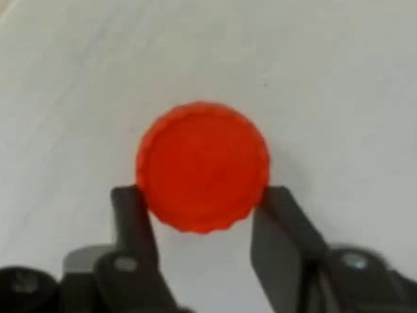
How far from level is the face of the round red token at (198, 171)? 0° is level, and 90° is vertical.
8 degrees

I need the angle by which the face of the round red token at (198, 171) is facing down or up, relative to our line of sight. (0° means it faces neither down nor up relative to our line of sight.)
9 degrees down

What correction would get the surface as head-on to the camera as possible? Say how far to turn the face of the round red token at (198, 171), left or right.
Turn it 4 degrees left

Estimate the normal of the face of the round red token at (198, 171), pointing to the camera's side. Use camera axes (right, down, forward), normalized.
[0.09, 0.13, -0.99]

